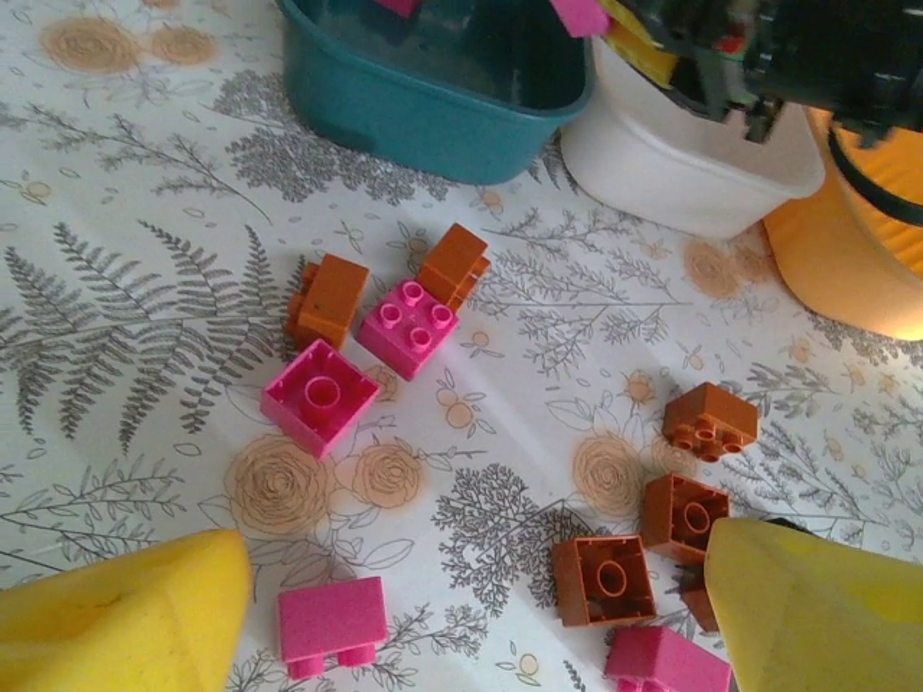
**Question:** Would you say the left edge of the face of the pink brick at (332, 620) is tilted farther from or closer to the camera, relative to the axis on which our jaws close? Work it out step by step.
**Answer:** Normal (right, down, forward): [0.31, -0.47, -0.82]
Line between the fingertips: [1.00, -0.02, -0.02]
Result: Closer.

